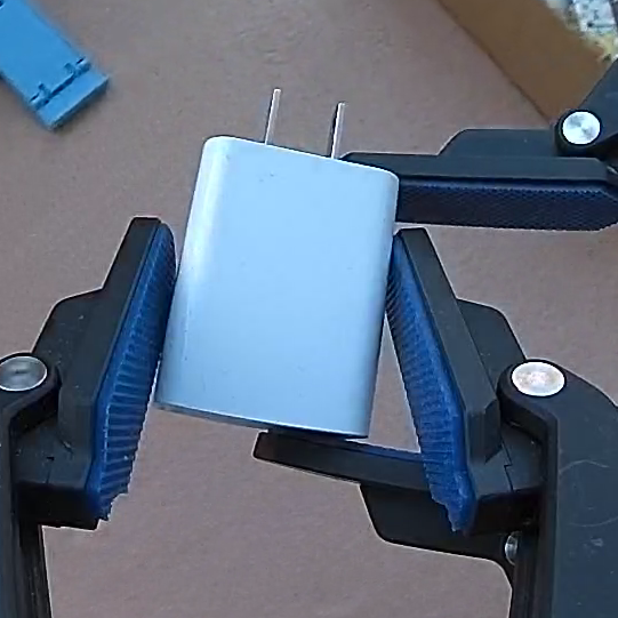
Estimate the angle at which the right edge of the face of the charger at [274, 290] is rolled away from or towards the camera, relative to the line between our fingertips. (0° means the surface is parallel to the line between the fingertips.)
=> 6 degrees away.
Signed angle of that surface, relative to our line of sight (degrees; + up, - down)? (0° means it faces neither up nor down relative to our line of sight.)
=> 11
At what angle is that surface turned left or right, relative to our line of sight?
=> 7 degrees right.
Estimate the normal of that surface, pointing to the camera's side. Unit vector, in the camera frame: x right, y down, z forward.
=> (0.16, -0.17, -0.97)
